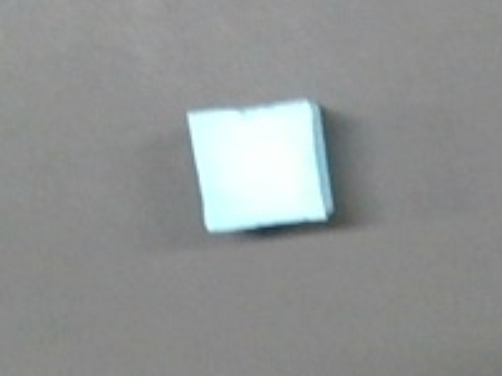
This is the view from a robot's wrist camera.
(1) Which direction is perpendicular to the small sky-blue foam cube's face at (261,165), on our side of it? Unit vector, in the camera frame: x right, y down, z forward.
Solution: [-0.18, 0.04, -0.98]
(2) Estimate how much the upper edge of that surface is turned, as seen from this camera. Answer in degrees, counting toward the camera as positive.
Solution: 1
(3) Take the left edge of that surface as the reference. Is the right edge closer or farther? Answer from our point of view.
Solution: closer
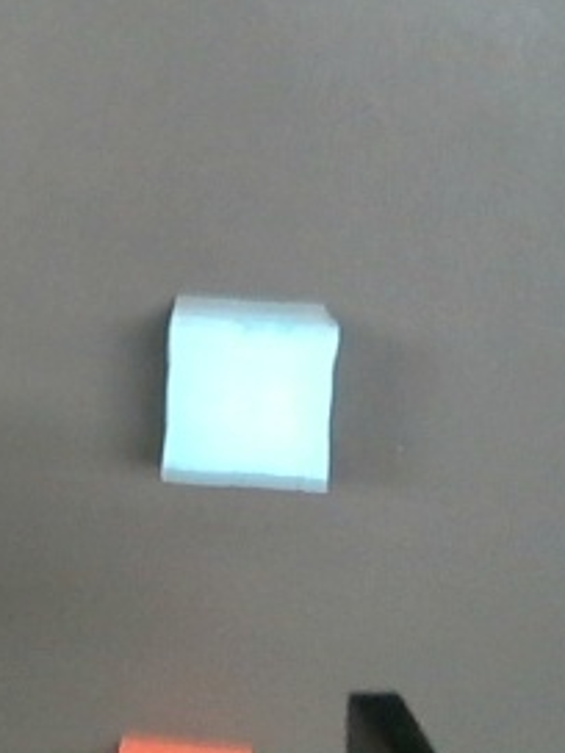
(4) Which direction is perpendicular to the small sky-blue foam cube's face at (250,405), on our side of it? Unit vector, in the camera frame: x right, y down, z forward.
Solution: [0.08, 0.14, -0.99]
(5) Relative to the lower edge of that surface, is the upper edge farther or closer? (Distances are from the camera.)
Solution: closer
